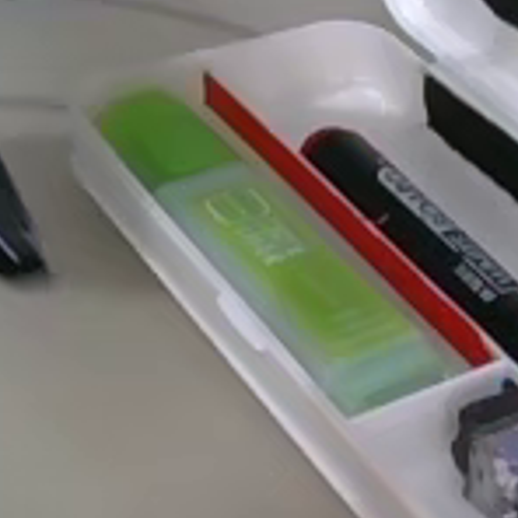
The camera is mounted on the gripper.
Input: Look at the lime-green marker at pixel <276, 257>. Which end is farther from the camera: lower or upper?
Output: upper
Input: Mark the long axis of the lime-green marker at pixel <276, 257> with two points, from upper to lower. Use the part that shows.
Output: <121, 91> and <420, 409>
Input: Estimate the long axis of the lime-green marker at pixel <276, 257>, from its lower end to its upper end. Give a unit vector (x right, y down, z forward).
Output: (-0.47, -0.51, 0.73)
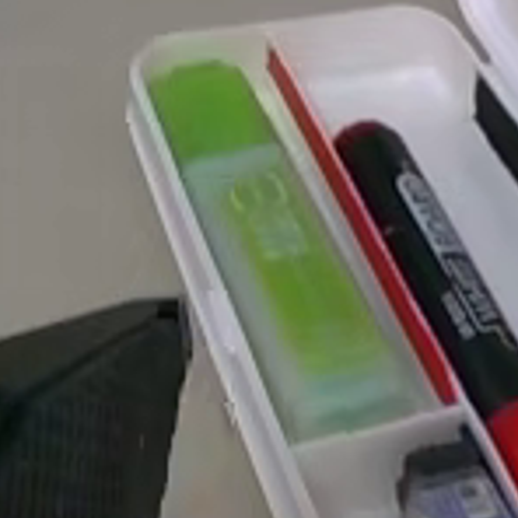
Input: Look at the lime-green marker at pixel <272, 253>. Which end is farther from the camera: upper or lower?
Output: upper
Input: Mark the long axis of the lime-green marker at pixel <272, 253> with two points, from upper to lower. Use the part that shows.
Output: <186, 66> and <356, 437>
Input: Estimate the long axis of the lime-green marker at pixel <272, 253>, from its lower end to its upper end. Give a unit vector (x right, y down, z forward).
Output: (-0.30, -0.68, 0.67)
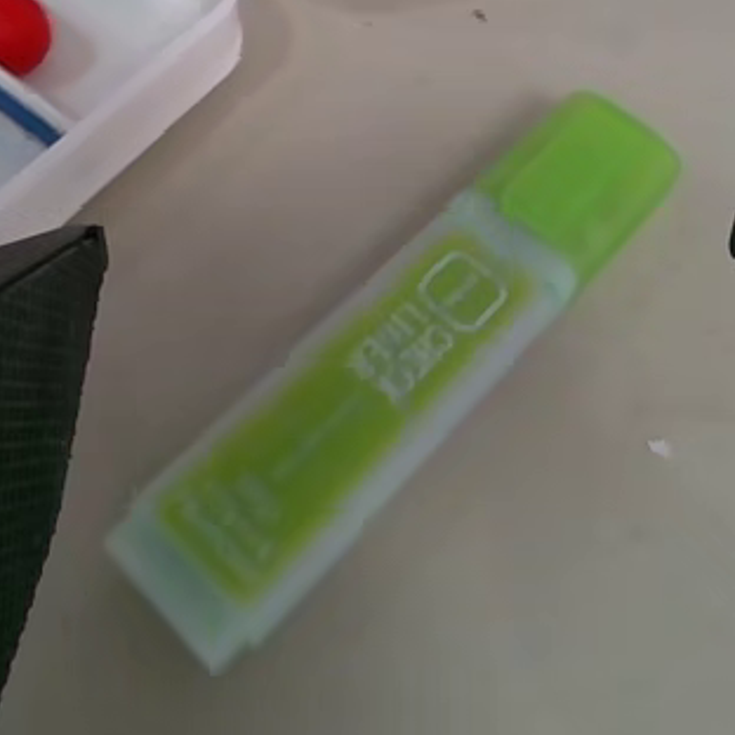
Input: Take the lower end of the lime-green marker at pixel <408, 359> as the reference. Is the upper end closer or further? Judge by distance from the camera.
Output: further
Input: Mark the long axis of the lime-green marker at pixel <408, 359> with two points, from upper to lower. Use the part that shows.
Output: <639, 119> and <160, 613>
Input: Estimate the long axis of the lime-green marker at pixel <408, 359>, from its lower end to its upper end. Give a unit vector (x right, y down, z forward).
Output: (0.66, -0.66, 0.36)
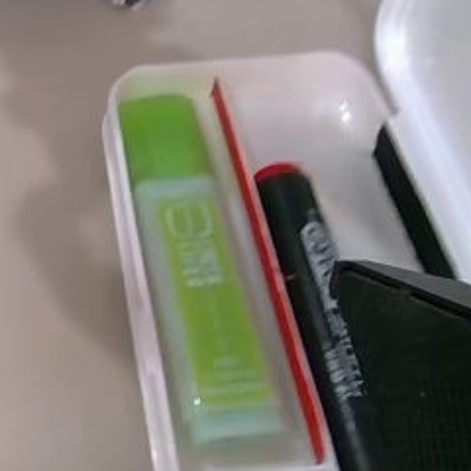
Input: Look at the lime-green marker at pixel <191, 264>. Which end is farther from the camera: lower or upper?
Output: upper
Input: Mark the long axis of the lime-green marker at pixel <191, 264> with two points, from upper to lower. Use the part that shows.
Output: <150, 95> and <234, 439>
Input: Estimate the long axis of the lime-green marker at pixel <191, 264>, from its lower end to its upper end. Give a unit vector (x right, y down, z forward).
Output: (-0.23, -0.85, 0.48)
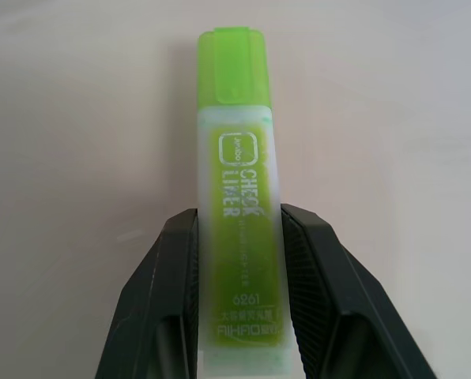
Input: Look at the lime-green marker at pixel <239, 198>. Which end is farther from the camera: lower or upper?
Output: upper
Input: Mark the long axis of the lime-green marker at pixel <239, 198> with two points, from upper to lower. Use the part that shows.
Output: <233, 27> and <244, 376>
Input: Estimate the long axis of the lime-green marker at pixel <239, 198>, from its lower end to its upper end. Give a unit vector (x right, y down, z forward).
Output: (-0.03, -0.96, 0.28)
